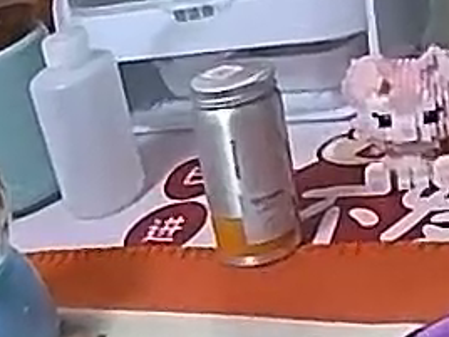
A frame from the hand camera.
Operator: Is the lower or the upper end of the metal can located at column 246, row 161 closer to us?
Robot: The upper end.
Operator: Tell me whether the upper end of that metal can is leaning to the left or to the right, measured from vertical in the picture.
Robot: To the left.
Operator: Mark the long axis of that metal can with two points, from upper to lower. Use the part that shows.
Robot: column 232, row 58 and column 263, row 264
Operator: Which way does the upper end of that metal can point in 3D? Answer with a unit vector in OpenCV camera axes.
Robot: [-0.18, -0.93, -0.33]
